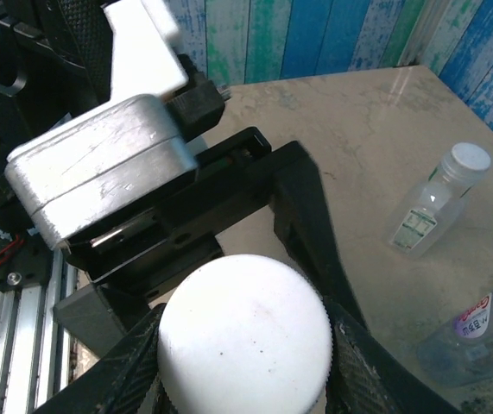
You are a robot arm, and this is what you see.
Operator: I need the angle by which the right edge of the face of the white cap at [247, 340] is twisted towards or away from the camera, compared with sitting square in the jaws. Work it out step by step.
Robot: Normal (right, down, forward): x=0.00, y=-0.46, z=-0.89
Line between the fingertips: x=1.00, y=-0.01, z=-0.01
Result: 1° away from the camera.
